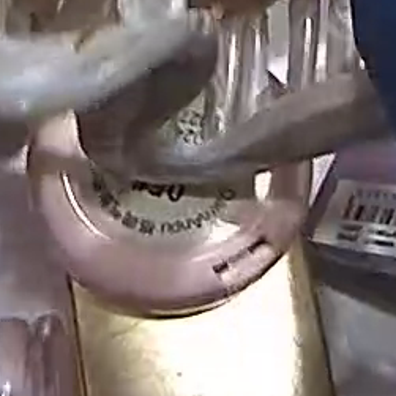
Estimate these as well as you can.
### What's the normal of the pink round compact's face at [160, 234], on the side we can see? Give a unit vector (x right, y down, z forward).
x=0.05, y=-0.03, z=-1.00

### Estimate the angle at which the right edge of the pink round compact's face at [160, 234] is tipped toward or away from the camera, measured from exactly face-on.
1 degree away.

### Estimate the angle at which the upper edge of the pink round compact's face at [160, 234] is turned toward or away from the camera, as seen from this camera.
0 degrees.

